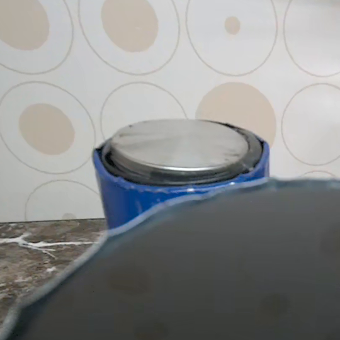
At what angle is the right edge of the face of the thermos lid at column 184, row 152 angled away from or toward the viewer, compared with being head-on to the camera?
1° toward the viewer
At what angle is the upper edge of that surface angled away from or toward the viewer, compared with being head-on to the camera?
67° away from the viewer
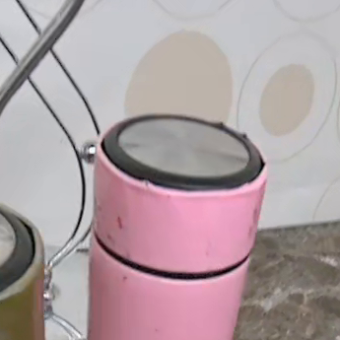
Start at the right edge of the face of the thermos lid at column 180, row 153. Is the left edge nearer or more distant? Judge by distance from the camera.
nearer
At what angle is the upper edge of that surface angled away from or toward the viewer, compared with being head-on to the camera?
69° away from the viewer
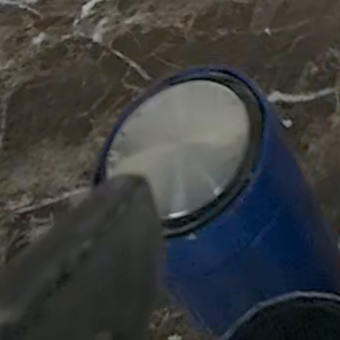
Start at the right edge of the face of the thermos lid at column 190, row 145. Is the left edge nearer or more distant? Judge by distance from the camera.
more distant
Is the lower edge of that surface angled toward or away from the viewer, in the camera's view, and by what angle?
27° toward the viewer
